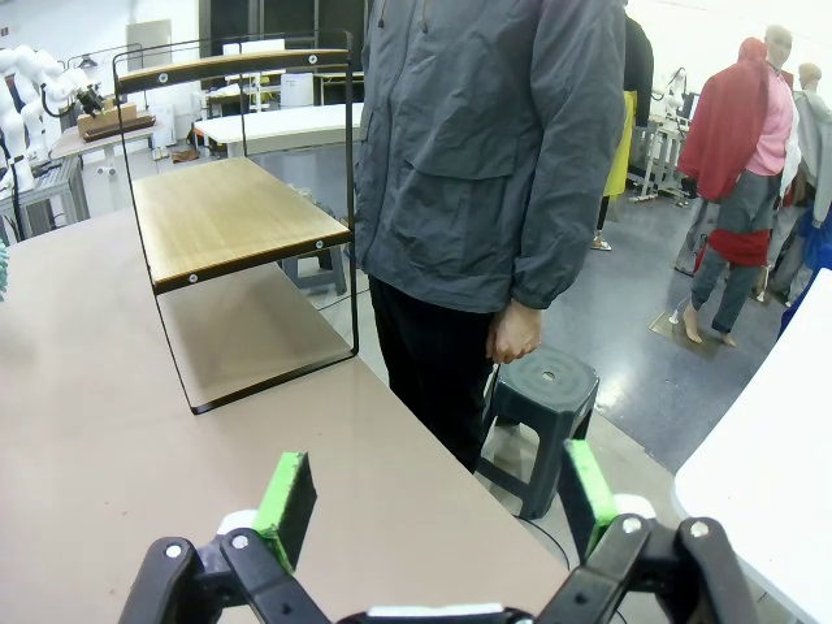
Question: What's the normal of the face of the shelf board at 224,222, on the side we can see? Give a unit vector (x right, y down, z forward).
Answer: x=0.05, y=-0.84, z=-0.54

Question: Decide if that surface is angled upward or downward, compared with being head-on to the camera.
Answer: Up

